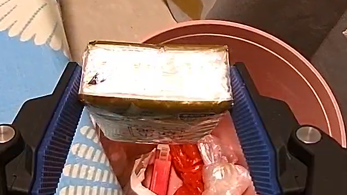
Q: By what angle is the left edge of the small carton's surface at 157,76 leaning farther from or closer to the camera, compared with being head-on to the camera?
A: Closer by 2 degrees
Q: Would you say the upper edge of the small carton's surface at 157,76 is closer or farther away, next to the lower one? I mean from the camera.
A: Farther away
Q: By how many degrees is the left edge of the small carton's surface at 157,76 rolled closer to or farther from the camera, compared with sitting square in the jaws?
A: Closer by 1 degree
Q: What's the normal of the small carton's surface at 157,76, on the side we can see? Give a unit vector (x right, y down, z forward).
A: [0.07, -0.41, -0.91]
